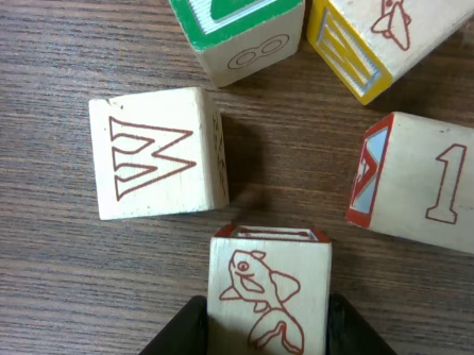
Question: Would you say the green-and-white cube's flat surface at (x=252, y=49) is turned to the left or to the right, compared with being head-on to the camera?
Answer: right

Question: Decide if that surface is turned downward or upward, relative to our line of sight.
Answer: down

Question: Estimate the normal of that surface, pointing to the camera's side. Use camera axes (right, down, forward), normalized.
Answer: x=0.41, y=0.91, z=-0.08

